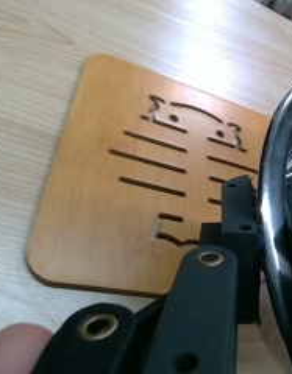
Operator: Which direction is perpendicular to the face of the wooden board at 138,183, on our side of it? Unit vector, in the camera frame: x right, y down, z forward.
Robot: x=0.28, y=-0.53, z=-0.80
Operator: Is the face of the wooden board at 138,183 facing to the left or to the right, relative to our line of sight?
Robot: To the right
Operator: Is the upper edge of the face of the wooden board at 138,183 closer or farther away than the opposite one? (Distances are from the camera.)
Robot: Farther away
